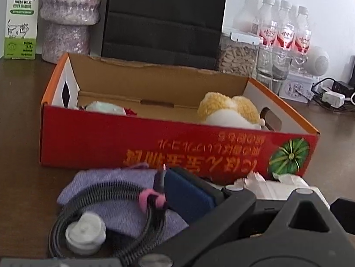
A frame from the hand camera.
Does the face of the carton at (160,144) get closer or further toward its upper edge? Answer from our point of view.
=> Closer.
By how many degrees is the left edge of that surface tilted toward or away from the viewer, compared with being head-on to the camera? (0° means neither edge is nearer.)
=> 11° toward.
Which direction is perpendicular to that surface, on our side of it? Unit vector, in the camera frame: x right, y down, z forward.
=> (0.20, 0.49, -0.85)
